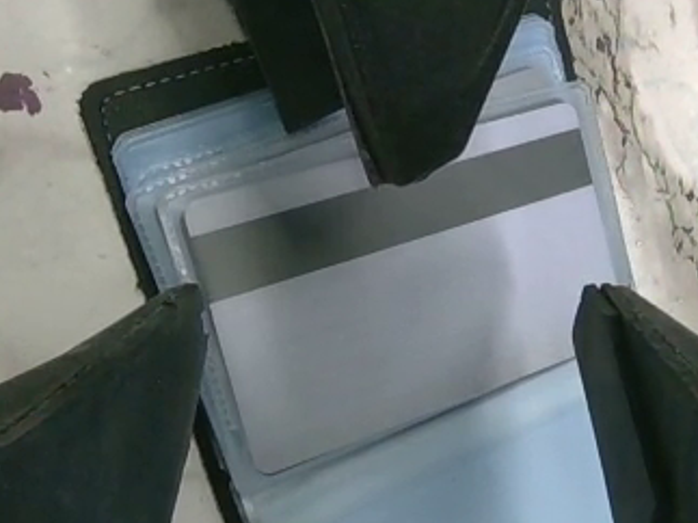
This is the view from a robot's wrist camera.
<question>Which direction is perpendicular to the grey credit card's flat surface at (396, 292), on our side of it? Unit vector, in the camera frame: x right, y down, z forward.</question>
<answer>x=0.28, y=0.06, z=-0.96</answer>
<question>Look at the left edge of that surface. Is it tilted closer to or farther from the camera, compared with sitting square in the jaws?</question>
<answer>closer</answer>
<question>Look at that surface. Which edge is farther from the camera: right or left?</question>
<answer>right</answer>
